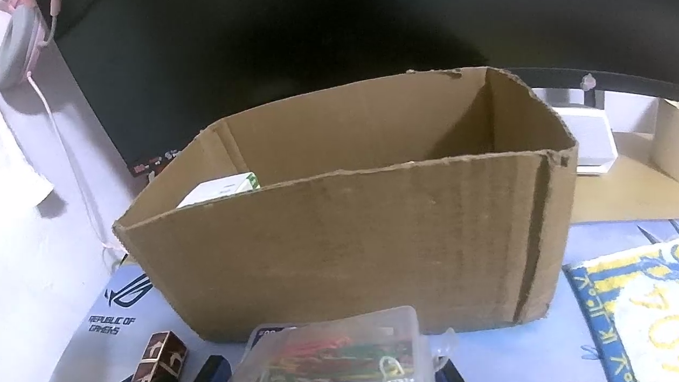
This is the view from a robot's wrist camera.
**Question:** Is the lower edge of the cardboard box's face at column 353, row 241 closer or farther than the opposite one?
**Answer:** farther

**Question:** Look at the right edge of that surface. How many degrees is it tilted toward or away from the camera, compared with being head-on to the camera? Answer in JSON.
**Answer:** {"direction": "toward", "degrees": 5}

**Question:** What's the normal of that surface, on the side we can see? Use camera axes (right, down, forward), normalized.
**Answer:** (-0.09, 0.55, -0.83)

